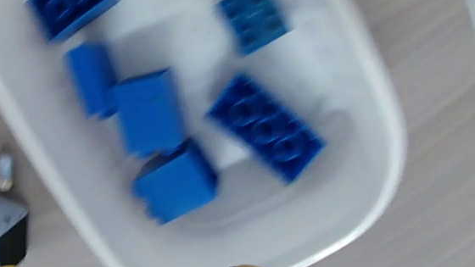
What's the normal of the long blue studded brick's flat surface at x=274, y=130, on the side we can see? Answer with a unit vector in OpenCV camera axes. [-0.05, 0.26, -0.97]
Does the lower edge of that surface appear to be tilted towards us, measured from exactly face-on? no
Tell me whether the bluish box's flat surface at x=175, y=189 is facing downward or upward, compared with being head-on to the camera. downward
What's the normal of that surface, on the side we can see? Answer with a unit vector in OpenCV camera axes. [0.04, 0.30, -0.95]
